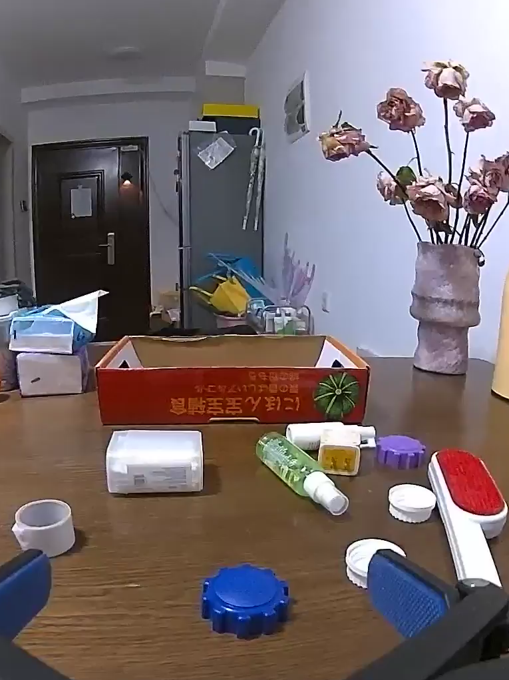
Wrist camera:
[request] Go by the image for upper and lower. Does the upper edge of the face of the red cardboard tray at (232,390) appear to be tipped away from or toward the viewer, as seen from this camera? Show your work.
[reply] Normal (right, down, forward): x=0.08, y=0.23, z=-0.97
Result: toward the viewer
